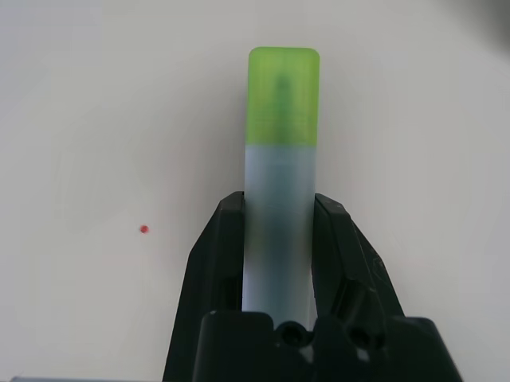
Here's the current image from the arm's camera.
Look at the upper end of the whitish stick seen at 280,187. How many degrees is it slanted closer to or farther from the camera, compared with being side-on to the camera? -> closer by 4 deg
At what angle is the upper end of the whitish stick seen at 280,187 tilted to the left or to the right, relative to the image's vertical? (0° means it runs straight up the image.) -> right by 3 deg
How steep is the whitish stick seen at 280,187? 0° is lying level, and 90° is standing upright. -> 8 deg
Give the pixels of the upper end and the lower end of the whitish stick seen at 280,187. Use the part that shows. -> 287,47 and 273,325
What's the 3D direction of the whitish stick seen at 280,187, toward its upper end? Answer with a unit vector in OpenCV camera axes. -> (0.04, -1.00, -0.07)
